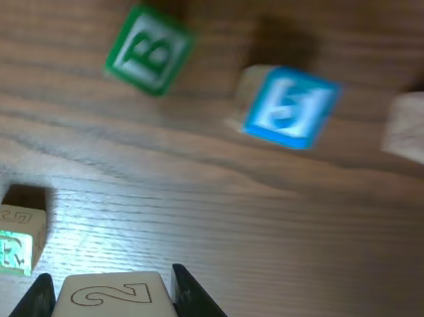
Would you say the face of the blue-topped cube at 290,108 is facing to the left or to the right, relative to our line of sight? right
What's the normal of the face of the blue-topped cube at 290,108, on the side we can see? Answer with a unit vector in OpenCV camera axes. [0.22, 0.27, -0.94]
